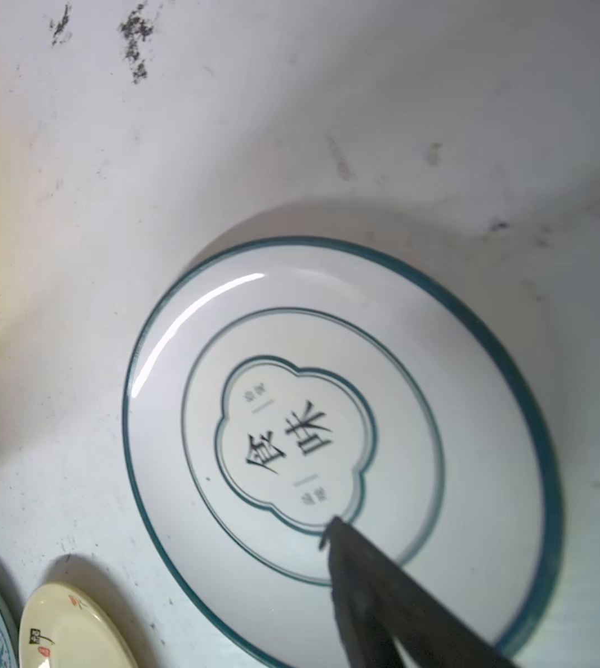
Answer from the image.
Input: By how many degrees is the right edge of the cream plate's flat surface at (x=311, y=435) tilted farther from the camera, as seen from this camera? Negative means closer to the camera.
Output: -19
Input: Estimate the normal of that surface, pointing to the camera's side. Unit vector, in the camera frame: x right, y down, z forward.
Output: (-0.33, 0.02, -0.94)
